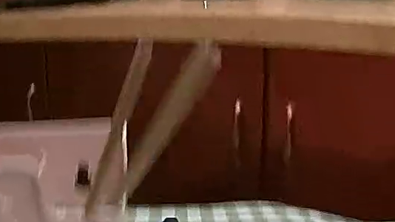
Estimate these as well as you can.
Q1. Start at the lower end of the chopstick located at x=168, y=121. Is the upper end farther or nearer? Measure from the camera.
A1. nearer

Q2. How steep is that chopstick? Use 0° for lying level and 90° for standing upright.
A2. 56°

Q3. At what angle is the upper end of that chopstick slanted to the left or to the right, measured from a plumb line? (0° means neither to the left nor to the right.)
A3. right by 29°

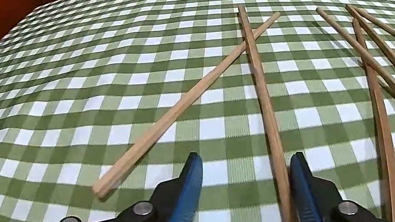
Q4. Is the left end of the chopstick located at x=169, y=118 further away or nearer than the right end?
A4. nearer

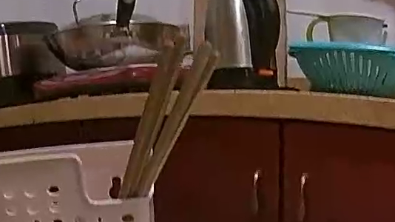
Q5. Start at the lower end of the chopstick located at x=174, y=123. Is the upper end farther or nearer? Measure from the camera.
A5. nearer

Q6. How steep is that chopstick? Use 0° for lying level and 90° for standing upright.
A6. 56°

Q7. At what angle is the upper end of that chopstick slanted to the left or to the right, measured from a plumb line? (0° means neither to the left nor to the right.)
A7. right by 27°

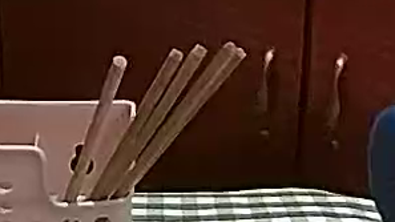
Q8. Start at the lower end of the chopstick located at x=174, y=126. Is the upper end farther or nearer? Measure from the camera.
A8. nearer

